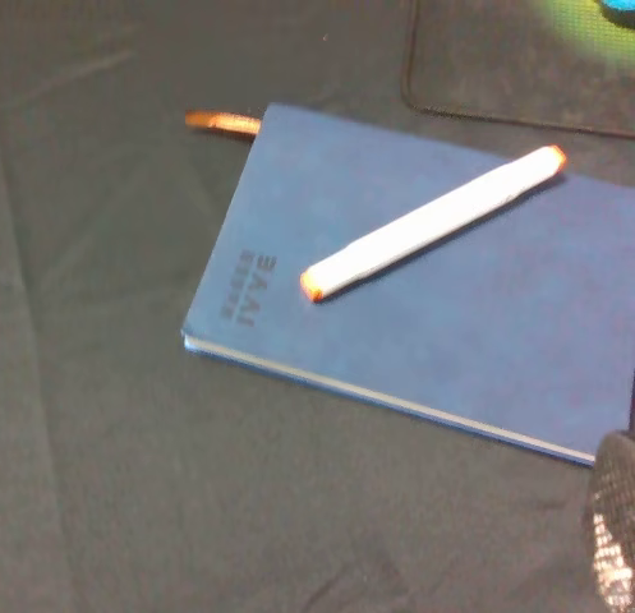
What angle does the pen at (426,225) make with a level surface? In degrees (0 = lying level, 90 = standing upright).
0 degrees

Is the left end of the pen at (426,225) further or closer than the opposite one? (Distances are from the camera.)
closer

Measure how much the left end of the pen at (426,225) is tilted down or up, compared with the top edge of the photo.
27 degrees down

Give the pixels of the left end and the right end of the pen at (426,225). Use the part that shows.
(302,288) and (564,154)

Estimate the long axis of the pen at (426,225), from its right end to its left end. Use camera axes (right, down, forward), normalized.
(-0.85, 0.45, -0.28)

